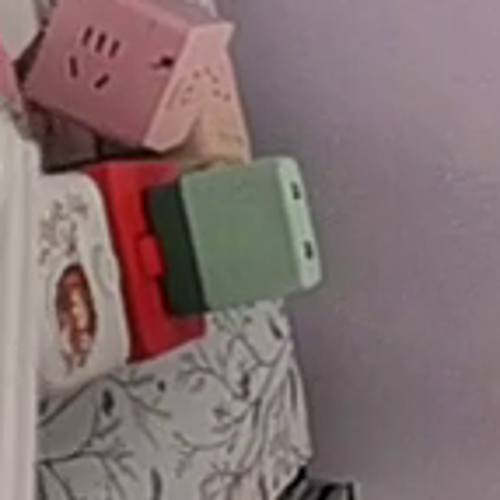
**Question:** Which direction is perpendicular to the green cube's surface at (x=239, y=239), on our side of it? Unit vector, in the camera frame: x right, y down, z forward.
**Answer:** x=0.38, y=0.05, z=-0.93

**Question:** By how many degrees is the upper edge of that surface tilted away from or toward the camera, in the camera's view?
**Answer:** Toward by 2 deg.

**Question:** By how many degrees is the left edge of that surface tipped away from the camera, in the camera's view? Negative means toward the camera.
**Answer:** -22

